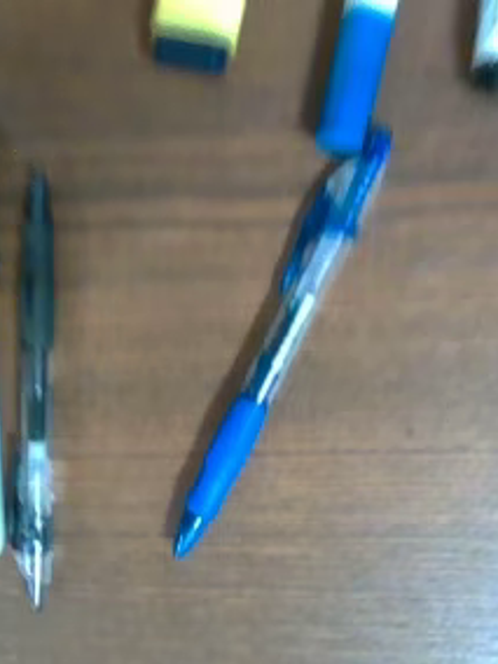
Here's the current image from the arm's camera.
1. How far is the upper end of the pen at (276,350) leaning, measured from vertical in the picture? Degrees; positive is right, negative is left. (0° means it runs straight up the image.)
25
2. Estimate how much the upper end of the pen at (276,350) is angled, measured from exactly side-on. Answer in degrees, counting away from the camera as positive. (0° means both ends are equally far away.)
0
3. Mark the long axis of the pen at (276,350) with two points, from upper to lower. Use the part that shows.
(379,127) and (180,558)
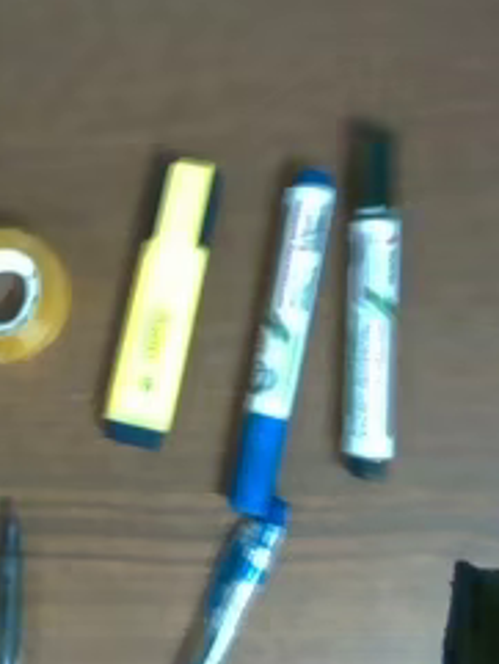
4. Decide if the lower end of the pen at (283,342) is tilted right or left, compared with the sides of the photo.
Left
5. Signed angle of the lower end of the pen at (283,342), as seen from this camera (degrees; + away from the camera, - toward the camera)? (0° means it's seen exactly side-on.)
-7
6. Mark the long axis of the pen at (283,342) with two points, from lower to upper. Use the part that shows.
(246,515) and (319,170)
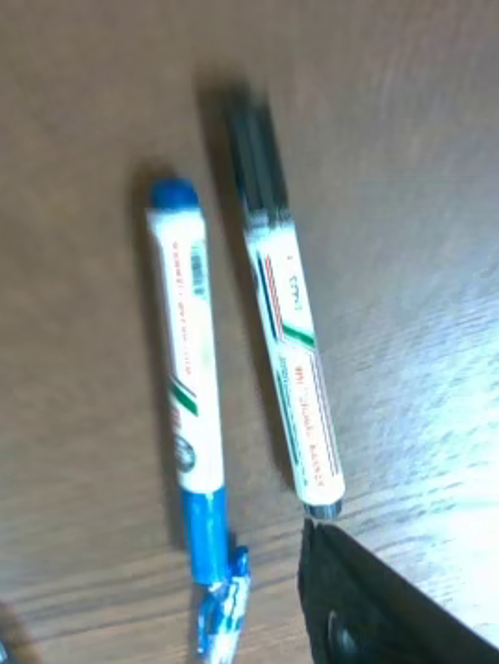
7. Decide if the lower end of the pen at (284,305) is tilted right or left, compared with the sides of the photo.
Right
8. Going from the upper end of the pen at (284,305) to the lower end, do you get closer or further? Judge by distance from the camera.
Further
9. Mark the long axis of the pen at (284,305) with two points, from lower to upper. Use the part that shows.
(325,520) and (242,91)
